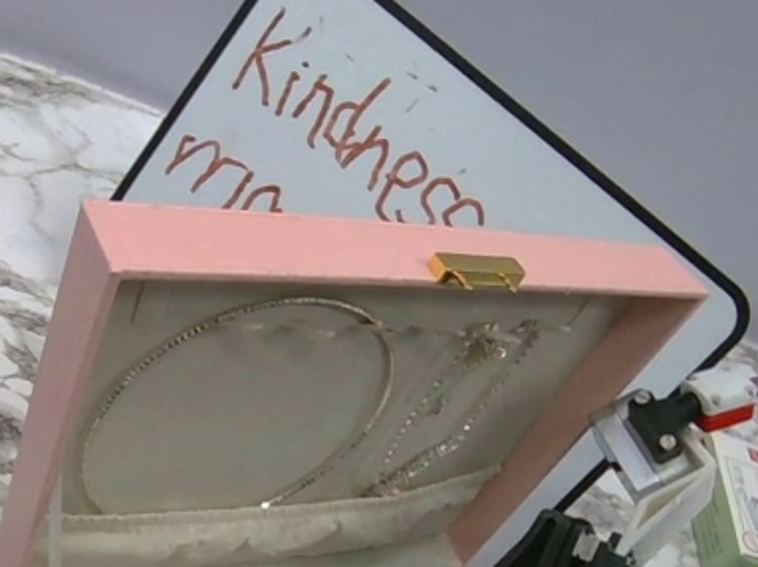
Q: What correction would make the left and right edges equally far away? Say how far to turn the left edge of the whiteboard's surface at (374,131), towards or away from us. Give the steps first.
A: Normal (right, down, forward): x=-0.07, y=0.03, z=-1.00
Result: Turn it 4° towards us.
